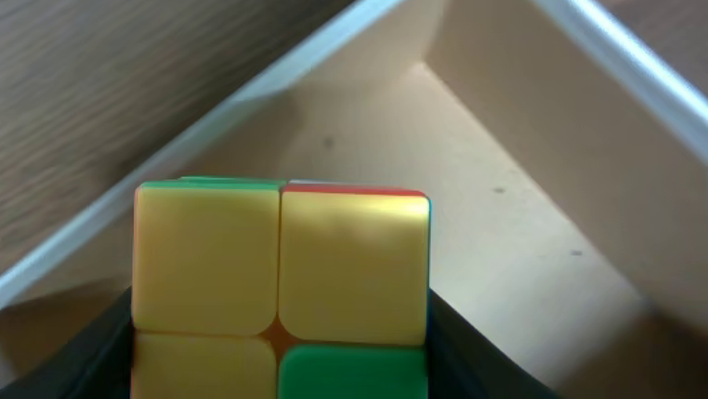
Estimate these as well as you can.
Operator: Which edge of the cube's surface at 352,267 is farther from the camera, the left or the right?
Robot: the right edge
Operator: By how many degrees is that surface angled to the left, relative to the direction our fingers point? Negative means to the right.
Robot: 2
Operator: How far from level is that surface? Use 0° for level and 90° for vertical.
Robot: 10 deg
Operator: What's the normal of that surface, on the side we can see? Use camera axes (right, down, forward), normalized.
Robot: (0.15, 0.03, -0.99)
